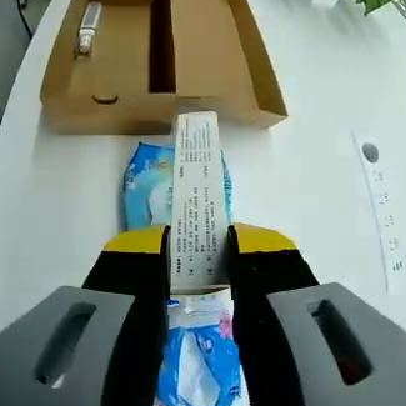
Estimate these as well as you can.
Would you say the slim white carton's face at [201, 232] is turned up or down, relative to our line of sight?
Up.
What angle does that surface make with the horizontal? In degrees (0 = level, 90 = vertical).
22 deg.
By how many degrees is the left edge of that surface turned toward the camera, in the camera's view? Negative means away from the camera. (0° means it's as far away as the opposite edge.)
-2
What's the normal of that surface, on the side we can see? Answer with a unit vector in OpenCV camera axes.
(-0.03, -0.52, -0.85)
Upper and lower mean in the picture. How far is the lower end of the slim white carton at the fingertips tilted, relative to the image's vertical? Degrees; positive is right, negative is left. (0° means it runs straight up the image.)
1
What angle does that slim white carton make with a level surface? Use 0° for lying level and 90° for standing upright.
17 deg.
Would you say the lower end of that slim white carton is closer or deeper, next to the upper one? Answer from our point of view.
Closer.
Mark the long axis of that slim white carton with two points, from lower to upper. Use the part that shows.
[198, 298] and [197, 111]
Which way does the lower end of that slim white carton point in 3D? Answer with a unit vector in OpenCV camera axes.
(0.02, 0.86, -0.51)
